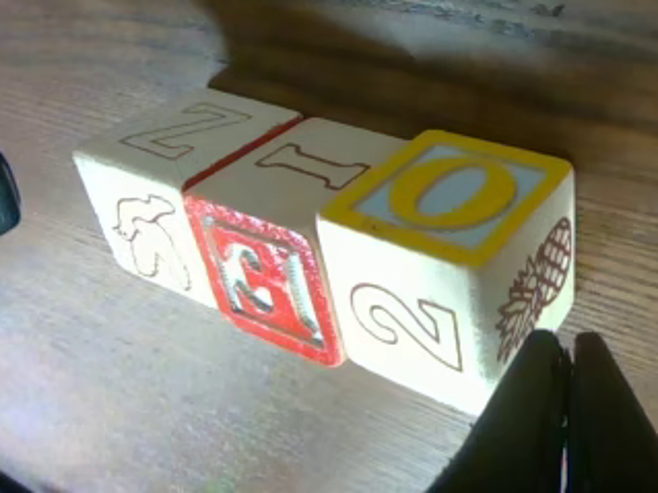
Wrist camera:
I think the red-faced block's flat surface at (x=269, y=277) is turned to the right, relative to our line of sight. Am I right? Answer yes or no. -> No.
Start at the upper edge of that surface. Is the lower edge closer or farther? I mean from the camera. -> Farther.
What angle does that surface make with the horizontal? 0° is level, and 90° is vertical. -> 0 deg.
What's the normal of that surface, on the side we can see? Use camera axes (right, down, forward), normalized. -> (-0.65, 0.54, -0.53)
